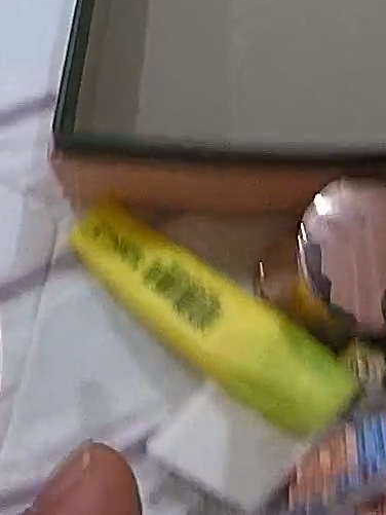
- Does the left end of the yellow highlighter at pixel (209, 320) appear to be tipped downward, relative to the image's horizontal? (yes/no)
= No
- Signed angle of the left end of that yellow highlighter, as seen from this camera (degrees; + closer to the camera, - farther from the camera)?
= -21
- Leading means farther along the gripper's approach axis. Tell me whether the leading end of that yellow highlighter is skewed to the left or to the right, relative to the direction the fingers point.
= Left
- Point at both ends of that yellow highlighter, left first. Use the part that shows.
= (83, 216) and (345, 409)
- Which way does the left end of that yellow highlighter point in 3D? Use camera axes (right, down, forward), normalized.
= [-0.71, -0.57, 0.42]
